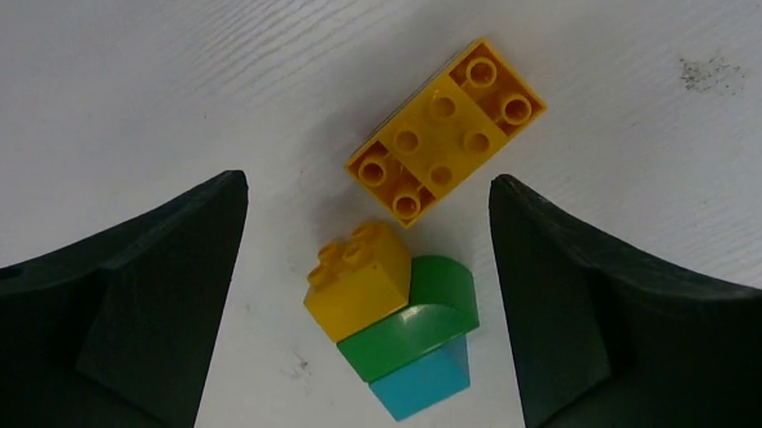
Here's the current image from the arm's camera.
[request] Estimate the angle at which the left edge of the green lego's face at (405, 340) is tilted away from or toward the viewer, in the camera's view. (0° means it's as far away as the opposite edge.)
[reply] Away from the viewer by 3 deg.
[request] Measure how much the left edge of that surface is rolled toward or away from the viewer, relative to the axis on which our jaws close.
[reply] Away from the viewer by 4 deg.
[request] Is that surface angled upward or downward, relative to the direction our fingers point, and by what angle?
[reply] Upward by 36 deg.
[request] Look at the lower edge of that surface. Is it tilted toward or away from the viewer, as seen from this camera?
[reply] Away from the viewer.
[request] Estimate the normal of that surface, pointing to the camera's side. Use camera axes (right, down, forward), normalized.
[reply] [-0.08, 0.41, -0.91]
